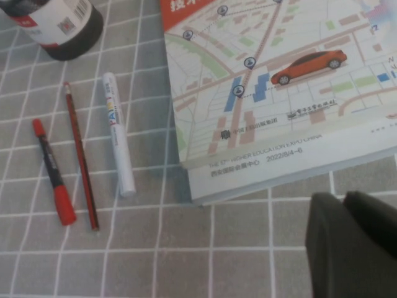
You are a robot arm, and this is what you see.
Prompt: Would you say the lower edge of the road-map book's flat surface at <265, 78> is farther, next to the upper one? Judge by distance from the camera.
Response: no

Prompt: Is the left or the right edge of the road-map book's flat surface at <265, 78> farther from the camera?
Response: the left edge

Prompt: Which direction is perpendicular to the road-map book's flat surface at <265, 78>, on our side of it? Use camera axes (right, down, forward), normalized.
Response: [-0.32, -0.41, -0.85]

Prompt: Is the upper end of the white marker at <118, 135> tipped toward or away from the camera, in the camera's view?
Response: away from the camera

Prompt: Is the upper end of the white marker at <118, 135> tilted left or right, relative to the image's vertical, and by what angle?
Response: left by 9°

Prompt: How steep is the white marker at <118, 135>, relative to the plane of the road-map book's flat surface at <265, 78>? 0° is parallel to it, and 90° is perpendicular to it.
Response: 1°

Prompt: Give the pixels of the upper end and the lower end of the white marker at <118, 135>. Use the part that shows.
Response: <108, 72> and <128, 196>

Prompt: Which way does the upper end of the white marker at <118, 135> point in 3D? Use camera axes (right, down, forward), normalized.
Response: [-0.24, -0.85, 0.48]

